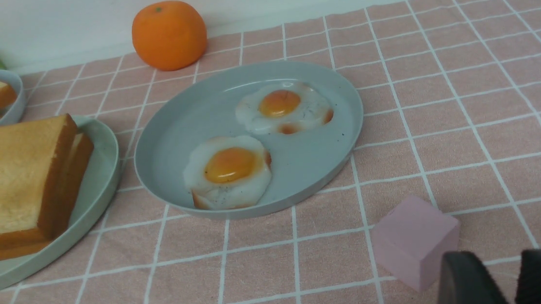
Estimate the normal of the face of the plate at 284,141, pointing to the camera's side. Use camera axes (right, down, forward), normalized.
(-0.22, -0.71, -0.67)
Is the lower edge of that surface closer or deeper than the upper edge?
Closer.
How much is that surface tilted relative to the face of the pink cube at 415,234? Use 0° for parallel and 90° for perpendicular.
3 degrees.
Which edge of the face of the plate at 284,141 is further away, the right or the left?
Left.
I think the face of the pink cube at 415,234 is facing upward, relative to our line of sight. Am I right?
Yes.
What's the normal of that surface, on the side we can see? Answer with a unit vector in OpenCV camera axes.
(-0.27, -0.70, -0.66)
